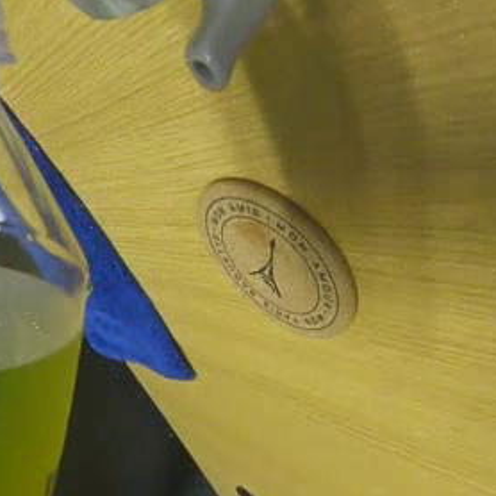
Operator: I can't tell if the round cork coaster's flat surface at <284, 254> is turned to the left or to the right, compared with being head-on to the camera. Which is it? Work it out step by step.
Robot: Normal (right, down, forward): (-0.59, 0.62, -0.52)
Result: Left
